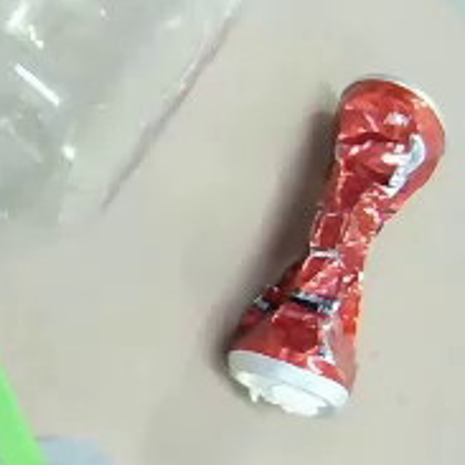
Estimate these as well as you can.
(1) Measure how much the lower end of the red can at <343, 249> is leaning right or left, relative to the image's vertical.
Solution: 23° left
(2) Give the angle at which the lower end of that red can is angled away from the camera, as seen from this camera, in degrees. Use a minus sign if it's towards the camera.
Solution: -26
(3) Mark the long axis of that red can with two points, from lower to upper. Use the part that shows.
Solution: <268, 407> and <403, 85>
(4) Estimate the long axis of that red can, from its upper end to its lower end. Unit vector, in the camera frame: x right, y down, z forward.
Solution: x=-0.42, y=0.82, z=-0.39
